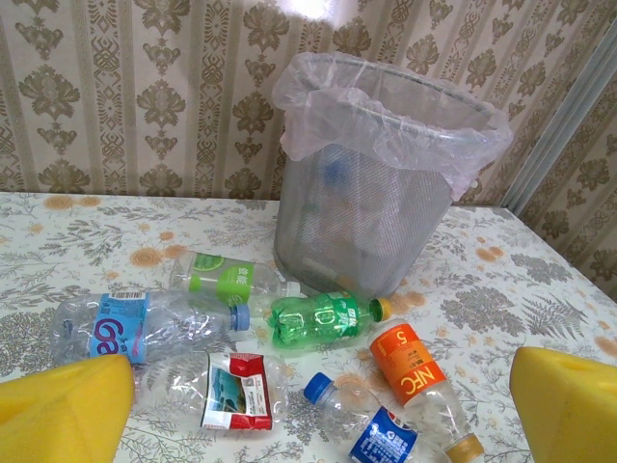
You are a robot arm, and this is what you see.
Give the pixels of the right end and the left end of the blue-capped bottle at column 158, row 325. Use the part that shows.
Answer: column 249, row 324 and column 50, row 326
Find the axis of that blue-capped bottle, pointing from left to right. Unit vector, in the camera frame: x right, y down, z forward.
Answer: (0.86, 0.12, 0.50)
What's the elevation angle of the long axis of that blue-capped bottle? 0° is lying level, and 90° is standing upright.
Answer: 11°.
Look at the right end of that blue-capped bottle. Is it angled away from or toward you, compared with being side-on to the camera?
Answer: Away.
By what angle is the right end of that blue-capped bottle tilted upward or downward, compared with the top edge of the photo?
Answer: 0°.
